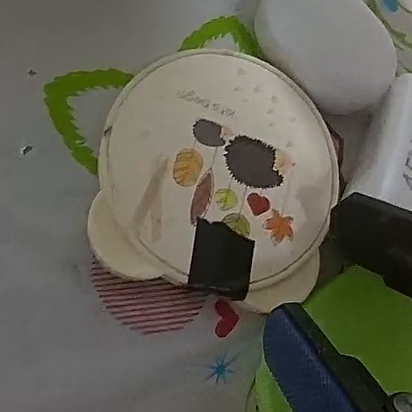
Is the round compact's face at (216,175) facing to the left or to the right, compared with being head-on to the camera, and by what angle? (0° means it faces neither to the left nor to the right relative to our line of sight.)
17° to the right

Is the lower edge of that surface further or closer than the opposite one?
closer

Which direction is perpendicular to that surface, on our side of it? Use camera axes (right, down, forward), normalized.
(0.27, -0.21, -0.94)

